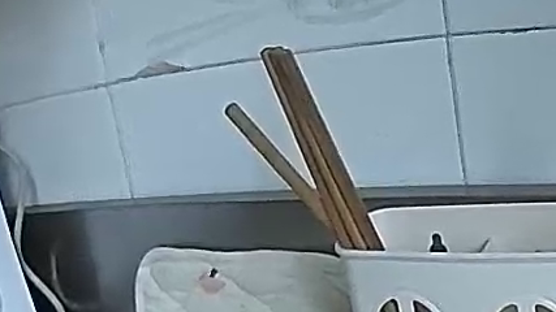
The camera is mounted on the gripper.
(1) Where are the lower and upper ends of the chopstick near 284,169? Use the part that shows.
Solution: 341,234 and 227,103
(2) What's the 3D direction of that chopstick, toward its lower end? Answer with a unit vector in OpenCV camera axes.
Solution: (0.64, 0.73, 0.22)
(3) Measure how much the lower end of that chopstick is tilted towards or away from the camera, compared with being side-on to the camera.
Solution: away from the camera by 14°
